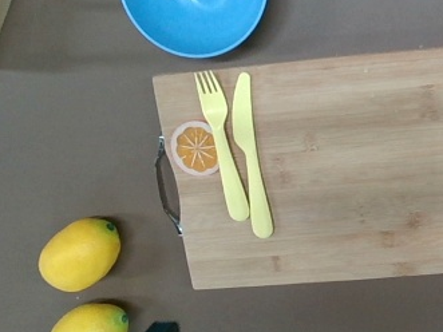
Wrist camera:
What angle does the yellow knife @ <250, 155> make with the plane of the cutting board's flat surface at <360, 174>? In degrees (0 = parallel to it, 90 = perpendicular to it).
1 degree
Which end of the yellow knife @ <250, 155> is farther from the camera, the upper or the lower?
the lower end
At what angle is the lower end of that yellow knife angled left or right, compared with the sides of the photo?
11 degrees right
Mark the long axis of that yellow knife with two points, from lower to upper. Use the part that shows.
<265, 237> and <234, 73>
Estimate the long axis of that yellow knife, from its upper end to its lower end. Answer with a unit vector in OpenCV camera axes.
(0.19, 0.96, 0.22)
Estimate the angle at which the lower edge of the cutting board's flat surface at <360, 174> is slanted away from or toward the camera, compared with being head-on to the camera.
18 degrees away from the camera
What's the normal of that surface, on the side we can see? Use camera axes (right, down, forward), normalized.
(-0.29, 0.29, -0.91)
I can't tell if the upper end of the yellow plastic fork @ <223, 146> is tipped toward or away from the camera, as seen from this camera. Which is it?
toward the camera
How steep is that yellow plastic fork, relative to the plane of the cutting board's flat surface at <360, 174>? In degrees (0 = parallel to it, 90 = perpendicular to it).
1 degree
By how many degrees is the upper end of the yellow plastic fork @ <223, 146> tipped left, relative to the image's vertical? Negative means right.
13
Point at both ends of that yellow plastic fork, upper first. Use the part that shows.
<205, 71> and <240, 221>
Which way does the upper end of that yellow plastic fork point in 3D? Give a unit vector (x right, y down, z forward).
(-0.22, -0.95, -0.21)
